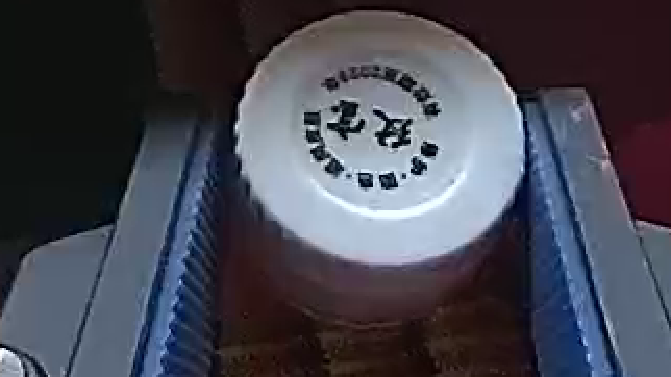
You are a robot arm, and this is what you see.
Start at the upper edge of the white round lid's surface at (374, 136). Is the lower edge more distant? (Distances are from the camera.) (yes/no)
no
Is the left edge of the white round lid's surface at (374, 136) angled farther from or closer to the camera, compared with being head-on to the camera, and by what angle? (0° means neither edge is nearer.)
closer to the camera by 5 deg
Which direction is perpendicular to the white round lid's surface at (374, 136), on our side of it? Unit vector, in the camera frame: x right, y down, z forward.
[0.05, -0.39, -0.92]
